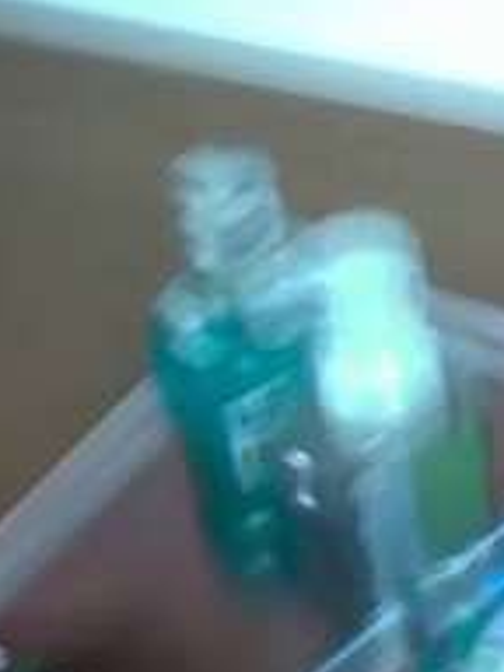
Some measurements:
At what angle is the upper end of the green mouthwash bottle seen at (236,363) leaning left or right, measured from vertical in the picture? 3 degrees left
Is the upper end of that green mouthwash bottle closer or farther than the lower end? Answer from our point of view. closer
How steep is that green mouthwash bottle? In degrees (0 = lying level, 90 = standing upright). 77 degrees
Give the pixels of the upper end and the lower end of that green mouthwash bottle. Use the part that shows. (226,148) and (246,580)
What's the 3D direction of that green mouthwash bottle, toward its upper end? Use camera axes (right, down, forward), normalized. [-0.03, -0.84, -0.54]
